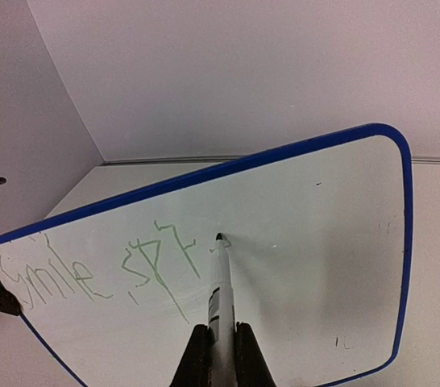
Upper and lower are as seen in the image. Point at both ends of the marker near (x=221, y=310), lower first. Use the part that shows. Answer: (x=223, y=386) and (x=220, y=233)
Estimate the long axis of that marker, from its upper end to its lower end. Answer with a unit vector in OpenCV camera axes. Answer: x=0.00, y=0.29, z=-0.96
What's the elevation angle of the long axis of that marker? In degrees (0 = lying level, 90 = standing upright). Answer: 19 degrees
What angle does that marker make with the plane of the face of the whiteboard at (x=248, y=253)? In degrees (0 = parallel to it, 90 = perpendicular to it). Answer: 85 degrees
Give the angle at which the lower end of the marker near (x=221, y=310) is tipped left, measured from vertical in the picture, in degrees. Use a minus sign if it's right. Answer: -1
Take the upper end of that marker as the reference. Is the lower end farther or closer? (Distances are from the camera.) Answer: closer
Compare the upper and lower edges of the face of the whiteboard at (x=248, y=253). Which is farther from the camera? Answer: lower
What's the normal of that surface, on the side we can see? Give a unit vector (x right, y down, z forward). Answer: x=-0.05, y=0.36, z=-0.93
